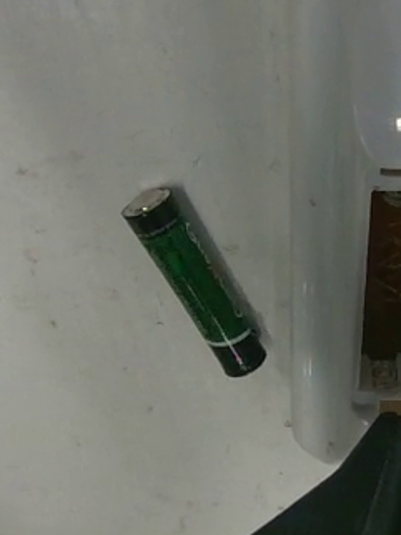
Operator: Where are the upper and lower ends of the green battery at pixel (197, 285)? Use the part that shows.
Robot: (139, 194) and (252, 371)
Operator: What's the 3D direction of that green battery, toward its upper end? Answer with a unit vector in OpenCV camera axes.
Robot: (-0.47, -0.80, -0.39)
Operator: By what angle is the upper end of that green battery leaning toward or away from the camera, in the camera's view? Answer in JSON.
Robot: {"direction": "toward", "degrees": 24}
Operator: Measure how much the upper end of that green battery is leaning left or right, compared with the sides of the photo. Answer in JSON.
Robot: {"direction": "left", "degrees": 33}
